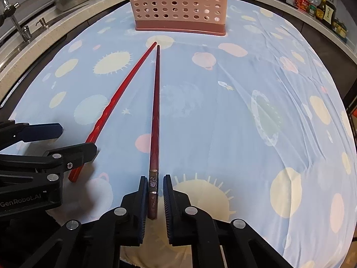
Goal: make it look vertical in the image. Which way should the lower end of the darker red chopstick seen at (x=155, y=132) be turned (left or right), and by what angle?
Turn it 2° right.
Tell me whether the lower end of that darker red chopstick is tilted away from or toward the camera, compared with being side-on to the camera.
Toward the camera.
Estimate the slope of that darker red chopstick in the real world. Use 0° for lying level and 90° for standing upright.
1°.
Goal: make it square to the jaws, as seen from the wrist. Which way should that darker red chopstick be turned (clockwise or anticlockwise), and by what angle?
Turn it 2° anticlockwise.
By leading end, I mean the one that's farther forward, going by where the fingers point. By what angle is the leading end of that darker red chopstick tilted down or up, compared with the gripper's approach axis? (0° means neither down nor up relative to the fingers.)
48° up.
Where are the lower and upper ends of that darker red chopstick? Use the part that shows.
(x=152, y=219) and (x=158, y=45)
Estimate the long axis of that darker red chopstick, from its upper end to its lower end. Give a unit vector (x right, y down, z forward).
(0.04, 0.87, -0.50)
